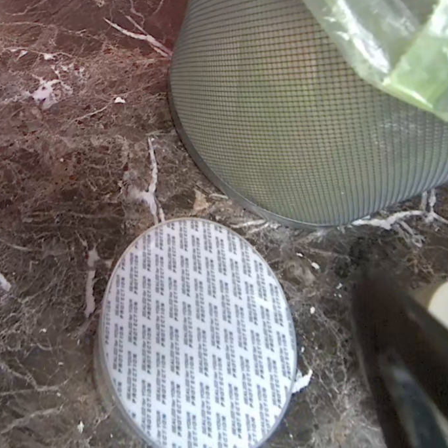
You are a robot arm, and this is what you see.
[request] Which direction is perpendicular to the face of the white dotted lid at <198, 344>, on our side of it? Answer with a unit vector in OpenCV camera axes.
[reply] [0.28, -0.31, -0.91]
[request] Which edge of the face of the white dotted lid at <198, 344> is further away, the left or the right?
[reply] the right edge
